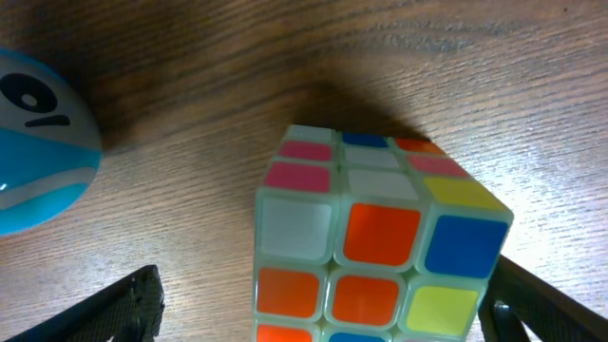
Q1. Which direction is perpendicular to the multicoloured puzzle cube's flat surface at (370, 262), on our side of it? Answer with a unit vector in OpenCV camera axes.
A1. x=-0.06, y=0.36, z=-0.93

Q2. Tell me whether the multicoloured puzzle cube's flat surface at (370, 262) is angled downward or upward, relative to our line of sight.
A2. down

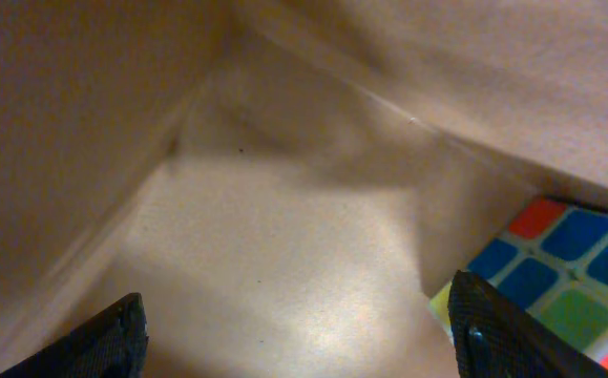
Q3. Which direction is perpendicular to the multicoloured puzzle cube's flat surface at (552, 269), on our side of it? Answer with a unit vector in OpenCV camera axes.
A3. x=-0.68, y=-0.63, z=-0.37

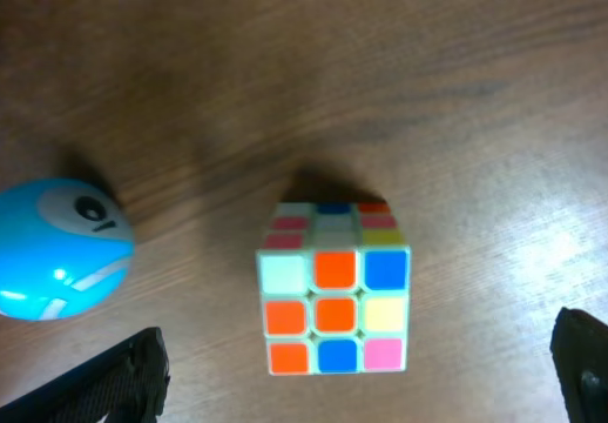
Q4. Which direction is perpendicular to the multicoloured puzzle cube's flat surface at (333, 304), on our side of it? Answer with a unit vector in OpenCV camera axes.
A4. x=-0.06, y=0.31, z=-0.95

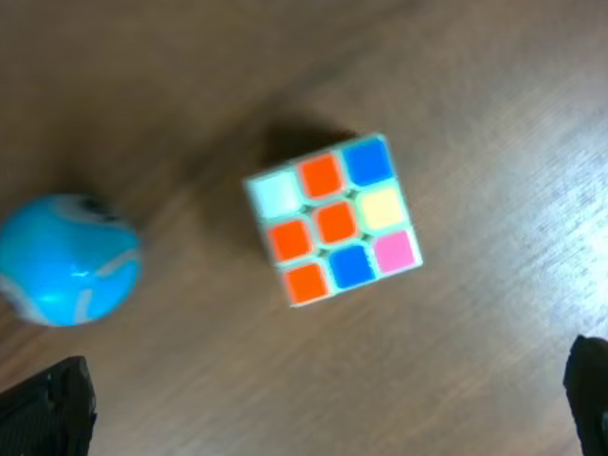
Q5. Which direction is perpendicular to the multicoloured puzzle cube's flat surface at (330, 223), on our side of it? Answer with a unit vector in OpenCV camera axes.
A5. x=0.02, y=0.19, z=-0.98

